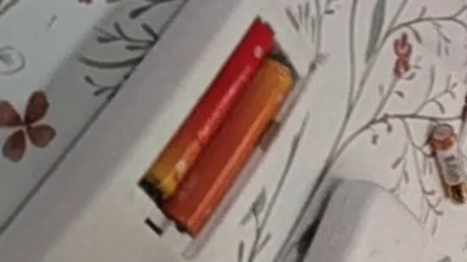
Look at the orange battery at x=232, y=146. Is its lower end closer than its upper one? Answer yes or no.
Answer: Yes
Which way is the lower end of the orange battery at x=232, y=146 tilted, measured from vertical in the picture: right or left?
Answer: Left
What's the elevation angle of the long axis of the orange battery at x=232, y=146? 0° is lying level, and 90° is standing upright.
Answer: 2 degrees
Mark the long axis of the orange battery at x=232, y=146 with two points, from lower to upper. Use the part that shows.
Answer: x=176, y=225 and x=285, y=65
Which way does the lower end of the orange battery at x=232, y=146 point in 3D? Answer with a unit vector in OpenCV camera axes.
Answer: (-0.51, 0.74, -0.43)
